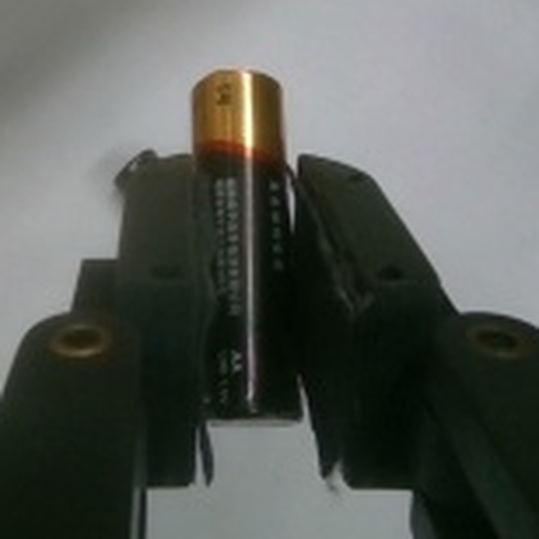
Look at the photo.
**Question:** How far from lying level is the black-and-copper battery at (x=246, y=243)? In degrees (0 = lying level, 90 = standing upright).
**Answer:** 11 deg

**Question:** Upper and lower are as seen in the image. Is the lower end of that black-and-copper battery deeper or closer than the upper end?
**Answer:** closer

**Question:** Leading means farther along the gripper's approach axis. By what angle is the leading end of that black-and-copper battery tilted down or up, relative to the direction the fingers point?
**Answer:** 59 deg up

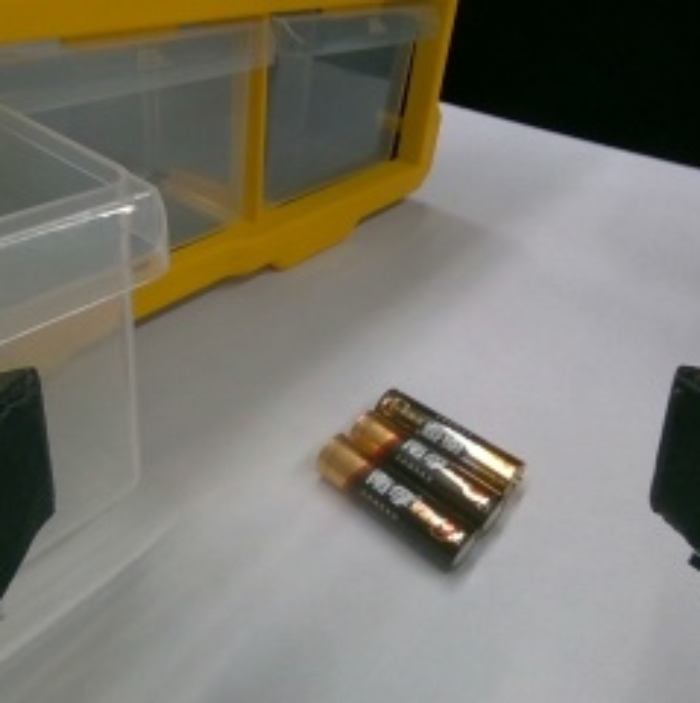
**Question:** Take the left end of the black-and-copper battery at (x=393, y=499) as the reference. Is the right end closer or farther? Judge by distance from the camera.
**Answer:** closer

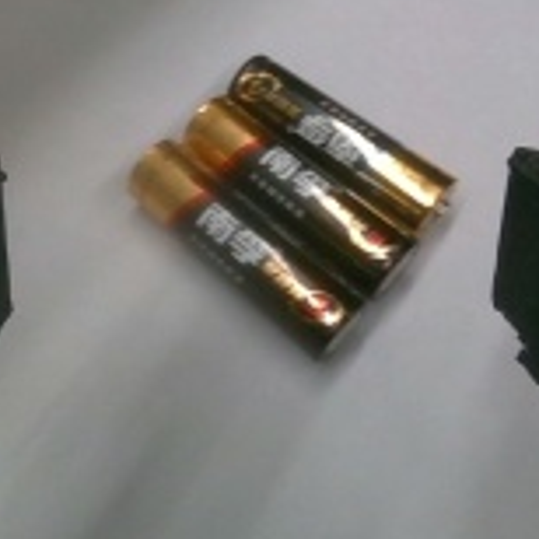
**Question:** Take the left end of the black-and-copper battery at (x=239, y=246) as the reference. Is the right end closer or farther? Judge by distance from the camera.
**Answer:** closer

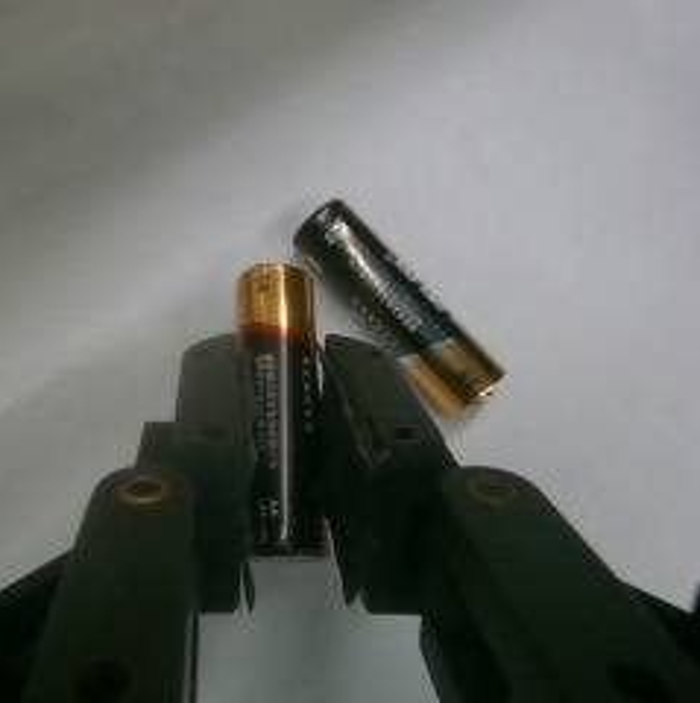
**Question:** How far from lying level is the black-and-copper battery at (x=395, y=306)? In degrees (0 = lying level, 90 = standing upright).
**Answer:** 1 deg

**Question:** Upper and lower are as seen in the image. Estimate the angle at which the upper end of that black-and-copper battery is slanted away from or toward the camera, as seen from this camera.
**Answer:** 6 deg away from the camera

